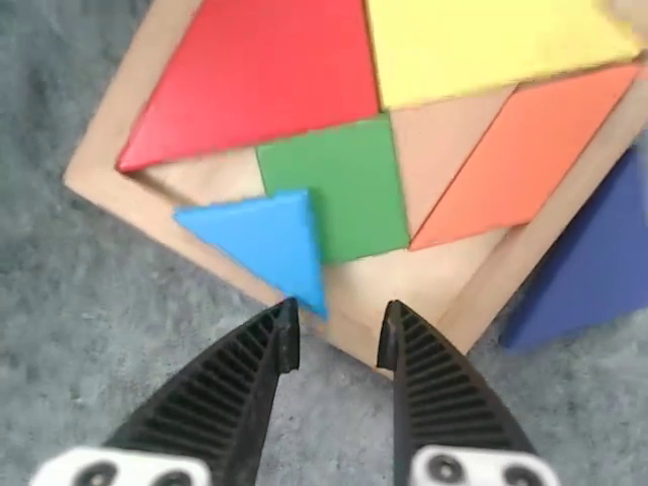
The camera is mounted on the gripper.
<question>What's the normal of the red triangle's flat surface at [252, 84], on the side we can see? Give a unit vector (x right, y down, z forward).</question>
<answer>(0.09, 0.25, -0.96)</answer>
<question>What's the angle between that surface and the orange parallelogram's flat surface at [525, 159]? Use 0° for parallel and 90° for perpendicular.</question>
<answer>2 degrees.</answer>
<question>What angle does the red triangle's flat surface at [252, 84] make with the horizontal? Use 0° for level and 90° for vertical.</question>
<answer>1 degree.</answer>
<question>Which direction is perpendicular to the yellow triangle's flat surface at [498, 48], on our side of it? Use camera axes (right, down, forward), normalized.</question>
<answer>(0.07, 0.20, -0.98)</answer>
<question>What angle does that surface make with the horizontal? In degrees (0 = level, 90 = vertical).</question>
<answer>2 degrees.</answer>
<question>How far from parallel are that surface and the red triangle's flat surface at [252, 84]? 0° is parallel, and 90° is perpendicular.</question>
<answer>3 degrees.</answer>
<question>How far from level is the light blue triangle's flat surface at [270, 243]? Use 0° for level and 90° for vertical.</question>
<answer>0 degrees.</answer>
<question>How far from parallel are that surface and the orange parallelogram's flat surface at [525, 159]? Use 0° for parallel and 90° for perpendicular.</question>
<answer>2 degrees.</answer>
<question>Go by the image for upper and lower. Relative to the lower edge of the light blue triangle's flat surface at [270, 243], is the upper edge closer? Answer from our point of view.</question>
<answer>Yes.</answer>
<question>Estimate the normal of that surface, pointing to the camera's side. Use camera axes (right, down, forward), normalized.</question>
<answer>(0.08, 0.24, -0.97)</answer>
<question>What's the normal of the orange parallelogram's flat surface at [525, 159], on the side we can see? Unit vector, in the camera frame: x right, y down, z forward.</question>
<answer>(0.06, 0.22, -0.97)</answer>
